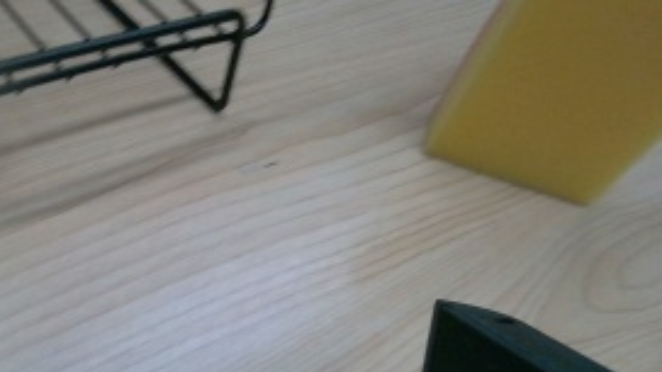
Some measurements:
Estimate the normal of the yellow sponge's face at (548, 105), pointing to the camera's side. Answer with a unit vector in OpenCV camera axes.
[-0.15, 0.59, -0.79]
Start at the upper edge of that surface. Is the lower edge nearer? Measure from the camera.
no
